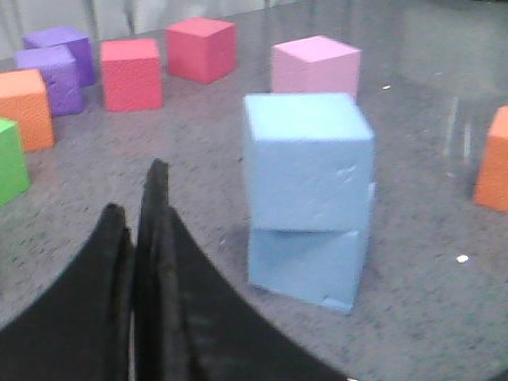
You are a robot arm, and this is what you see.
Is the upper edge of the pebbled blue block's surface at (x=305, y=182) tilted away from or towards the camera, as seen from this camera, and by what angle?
towards by 33°

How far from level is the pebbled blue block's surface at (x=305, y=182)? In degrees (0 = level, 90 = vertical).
89°

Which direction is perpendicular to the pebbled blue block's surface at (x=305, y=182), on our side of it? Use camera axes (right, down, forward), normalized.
[0.02, 0.56, -0.83]

